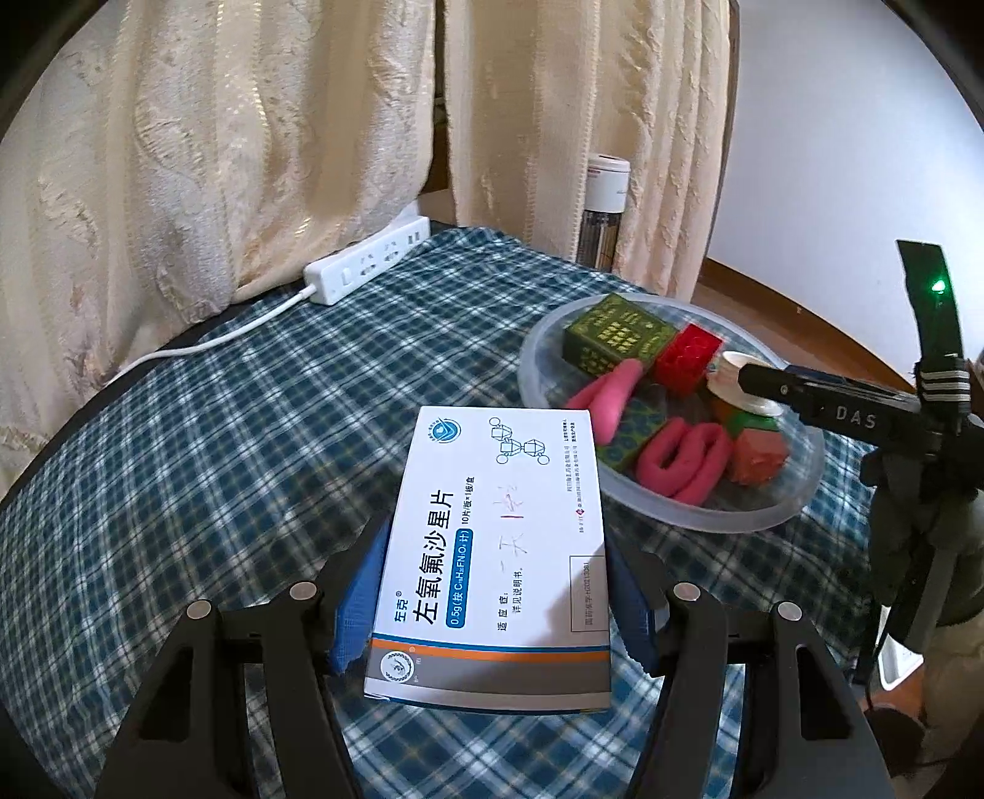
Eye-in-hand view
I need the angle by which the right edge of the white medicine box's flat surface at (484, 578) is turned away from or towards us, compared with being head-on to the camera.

2° towards

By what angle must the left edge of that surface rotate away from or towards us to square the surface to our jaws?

turn it 2° towards us

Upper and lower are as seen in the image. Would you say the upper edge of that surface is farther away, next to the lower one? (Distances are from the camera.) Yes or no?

yes

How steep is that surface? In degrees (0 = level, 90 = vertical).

1°

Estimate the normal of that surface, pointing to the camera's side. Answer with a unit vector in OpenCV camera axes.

[-0.02, -0.72, -0.69]

